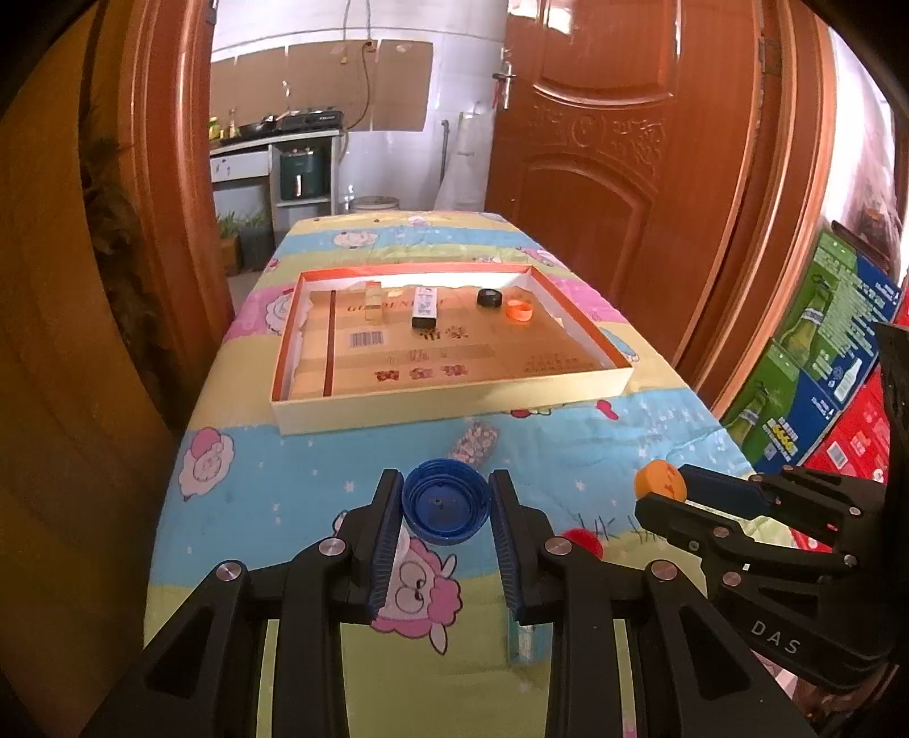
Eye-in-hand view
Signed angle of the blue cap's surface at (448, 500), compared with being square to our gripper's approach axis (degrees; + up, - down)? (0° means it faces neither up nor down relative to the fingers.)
34
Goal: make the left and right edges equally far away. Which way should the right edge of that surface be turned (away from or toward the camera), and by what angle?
turn it 5 degrees toward the camera
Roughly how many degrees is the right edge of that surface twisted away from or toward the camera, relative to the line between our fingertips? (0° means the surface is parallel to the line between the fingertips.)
4 degrees away
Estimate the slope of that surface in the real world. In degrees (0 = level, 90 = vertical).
29 degrees
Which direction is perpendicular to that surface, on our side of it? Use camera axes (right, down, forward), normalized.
(0.11, -0.37, -0.92)
